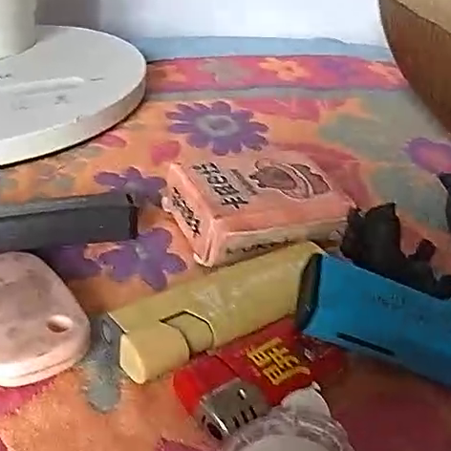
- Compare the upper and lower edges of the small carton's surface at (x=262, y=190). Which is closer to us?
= Lower.
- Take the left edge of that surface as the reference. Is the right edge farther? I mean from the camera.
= Yes.
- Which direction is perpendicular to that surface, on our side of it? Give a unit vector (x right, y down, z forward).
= x=0.14, y=-0.80, z=-0.59
